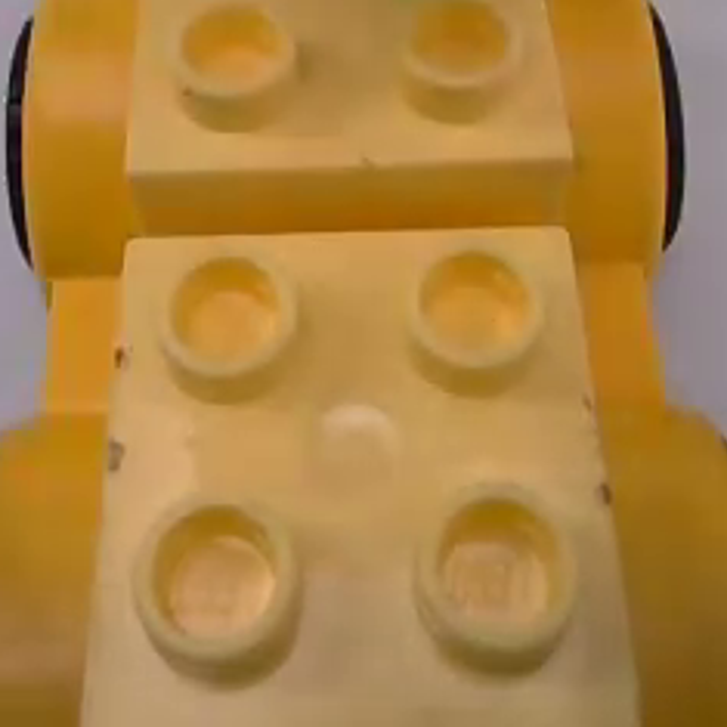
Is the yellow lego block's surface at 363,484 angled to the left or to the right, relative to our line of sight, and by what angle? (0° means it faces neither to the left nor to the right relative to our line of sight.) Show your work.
Normal (right, down, forward): x=0.02, y=-0.34, z=-0.94
Result: 1° to the right
